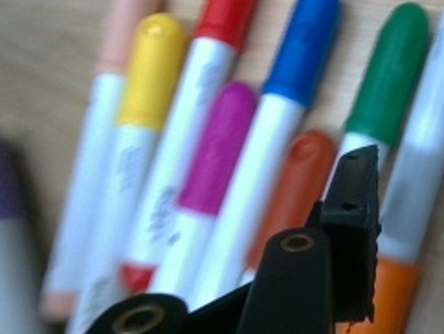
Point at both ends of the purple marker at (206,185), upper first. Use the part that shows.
(241,82) and (168,296)
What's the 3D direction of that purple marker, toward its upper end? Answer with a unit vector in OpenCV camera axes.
(0.30, -0.95, 0.00)
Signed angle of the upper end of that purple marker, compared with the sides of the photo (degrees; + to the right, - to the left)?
19
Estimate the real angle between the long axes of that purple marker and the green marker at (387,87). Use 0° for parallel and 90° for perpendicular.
4°.
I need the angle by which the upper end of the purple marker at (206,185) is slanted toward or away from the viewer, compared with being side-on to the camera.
3° toward.
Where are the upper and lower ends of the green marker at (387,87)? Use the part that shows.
(418,5) and (358,164)
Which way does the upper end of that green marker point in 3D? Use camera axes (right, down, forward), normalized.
(0.37, -0.93, 0.00)
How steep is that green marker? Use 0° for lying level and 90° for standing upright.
3°.
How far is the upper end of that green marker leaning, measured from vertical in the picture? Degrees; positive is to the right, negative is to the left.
21
